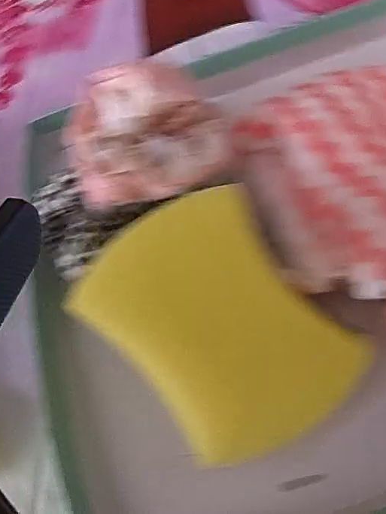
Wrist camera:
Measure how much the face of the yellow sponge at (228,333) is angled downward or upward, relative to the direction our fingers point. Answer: 36° up
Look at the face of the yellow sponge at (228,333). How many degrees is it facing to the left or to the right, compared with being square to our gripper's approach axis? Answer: 7° left
